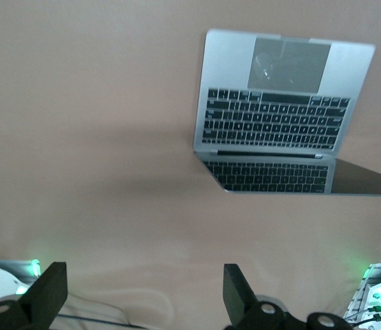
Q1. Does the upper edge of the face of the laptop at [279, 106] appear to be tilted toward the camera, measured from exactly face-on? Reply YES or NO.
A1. YES

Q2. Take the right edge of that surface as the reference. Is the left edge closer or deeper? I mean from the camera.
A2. closer

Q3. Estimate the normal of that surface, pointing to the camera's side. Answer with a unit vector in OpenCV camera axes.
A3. x=0.18, y=0.38, z=-0.91

